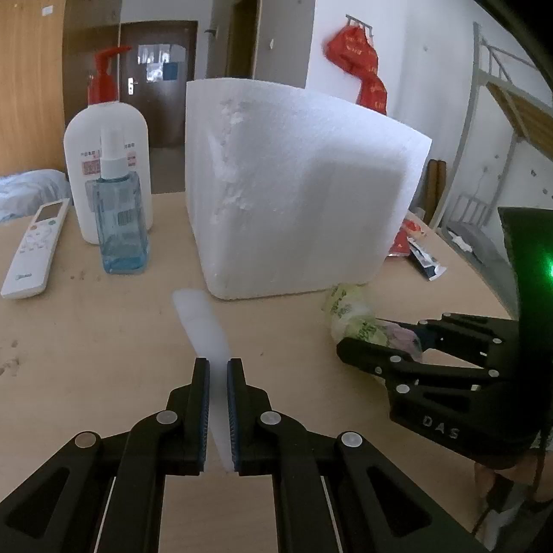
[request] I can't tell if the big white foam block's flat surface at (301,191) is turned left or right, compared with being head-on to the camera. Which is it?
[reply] Right
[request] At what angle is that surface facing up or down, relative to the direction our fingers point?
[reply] 32 degrees down
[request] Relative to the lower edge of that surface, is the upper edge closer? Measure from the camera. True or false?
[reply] True
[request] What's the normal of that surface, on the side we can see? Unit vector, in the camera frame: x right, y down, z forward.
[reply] x=0.35, y=0.67, z=-0.66
